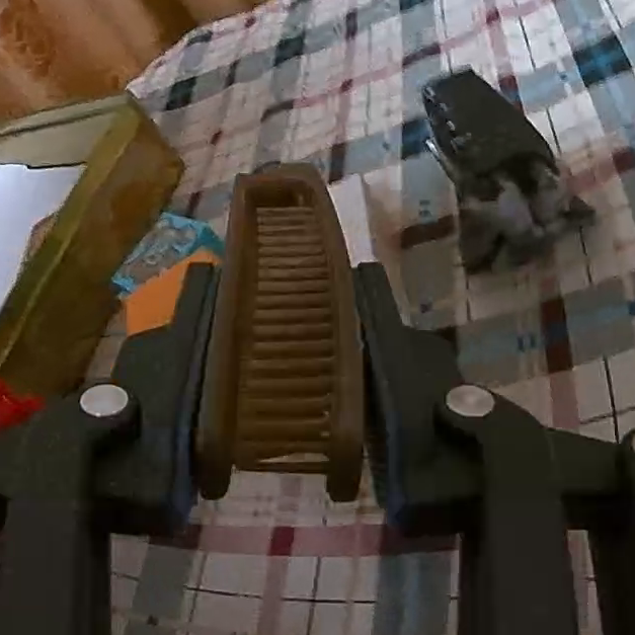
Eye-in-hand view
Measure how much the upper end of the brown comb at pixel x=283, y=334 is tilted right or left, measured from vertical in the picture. 0 degrees
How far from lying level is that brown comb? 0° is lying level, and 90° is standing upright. 4 degrees
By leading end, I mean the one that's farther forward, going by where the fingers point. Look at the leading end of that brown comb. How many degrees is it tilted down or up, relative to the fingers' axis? up by 16 degrees
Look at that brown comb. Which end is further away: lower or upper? the upper end
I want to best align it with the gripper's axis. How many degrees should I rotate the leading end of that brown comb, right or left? 0 degrees
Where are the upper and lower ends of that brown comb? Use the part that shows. x=282, y=165 and x=284, y=502
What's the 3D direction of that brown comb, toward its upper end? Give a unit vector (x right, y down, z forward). (-0.05, -0.76, 0.65)
